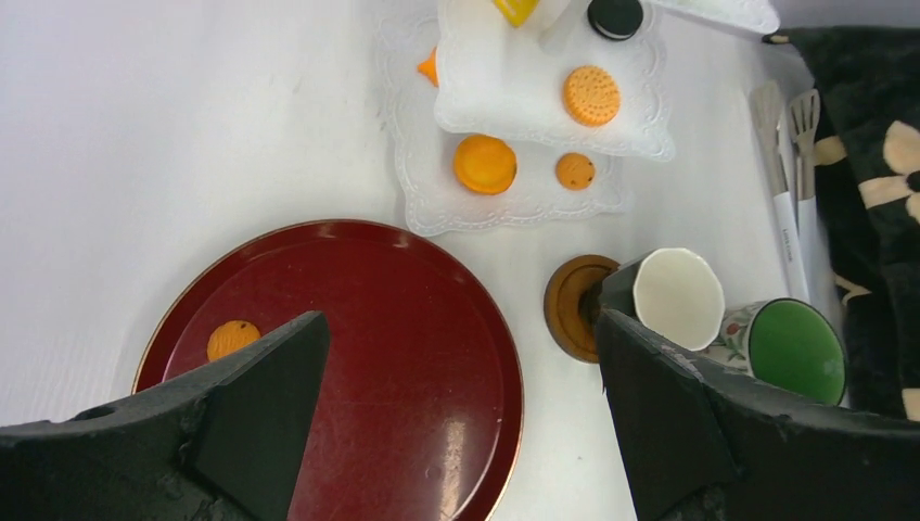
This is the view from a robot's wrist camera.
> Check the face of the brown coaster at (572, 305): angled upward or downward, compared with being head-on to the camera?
up
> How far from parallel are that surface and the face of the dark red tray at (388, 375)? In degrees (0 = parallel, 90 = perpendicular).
2°
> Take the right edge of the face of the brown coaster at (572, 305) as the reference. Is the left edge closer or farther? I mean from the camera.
closer
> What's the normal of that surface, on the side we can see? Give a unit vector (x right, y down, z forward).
x=0.22, y=-0.25, z=-0.94
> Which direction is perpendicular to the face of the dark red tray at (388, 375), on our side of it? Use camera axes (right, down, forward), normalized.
x=0.26, y=-0.23, z=-0.94
